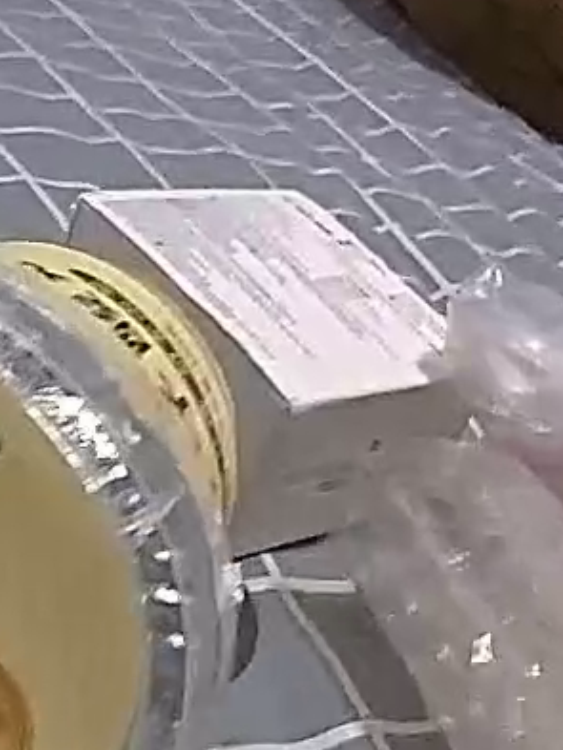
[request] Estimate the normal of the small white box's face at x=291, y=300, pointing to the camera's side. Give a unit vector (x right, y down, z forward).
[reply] (0.39, -0.77, -0.50)
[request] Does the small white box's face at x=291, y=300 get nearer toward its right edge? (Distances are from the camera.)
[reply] no
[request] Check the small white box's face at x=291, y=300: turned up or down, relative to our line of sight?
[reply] up
